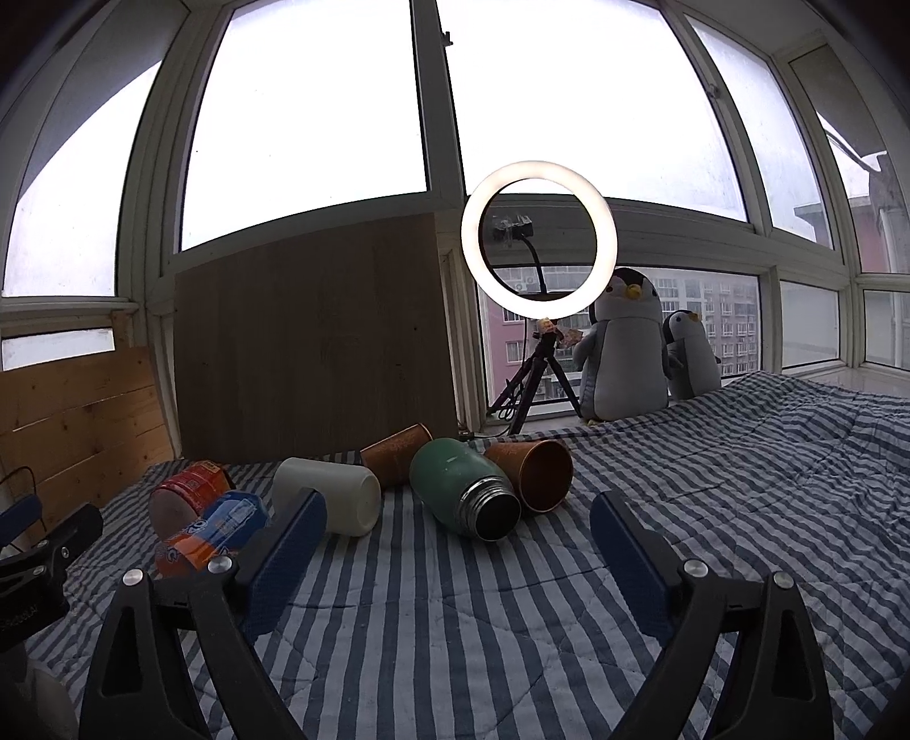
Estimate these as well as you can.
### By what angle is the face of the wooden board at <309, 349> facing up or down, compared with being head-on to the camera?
Up by 6 degrees

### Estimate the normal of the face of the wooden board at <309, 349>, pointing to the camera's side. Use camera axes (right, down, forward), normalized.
(0.04, -0.04, -1.00)

